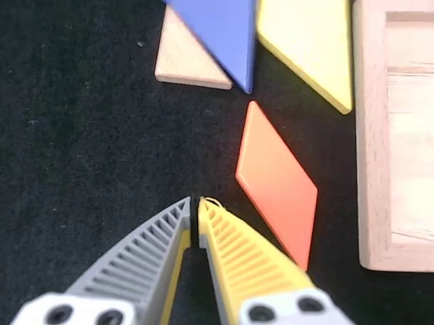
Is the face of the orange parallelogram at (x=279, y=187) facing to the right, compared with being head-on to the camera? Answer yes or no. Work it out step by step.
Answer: Normal (right, down, forward): (0.13, -0.12, -0.98)
Result: Yes
